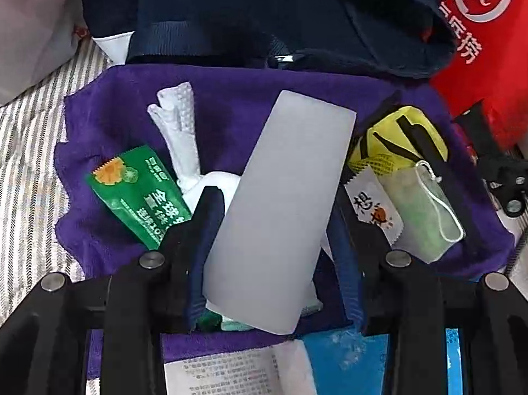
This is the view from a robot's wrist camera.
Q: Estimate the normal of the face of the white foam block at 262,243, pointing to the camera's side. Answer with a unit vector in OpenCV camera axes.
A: x=0.01, y=-0.13, z=-0.99
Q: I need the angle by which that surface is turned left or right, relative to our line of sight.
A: 0 degrees
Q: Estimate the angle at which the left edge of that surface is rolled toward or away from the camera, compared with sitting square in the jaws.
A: toward the camera by 1 degree
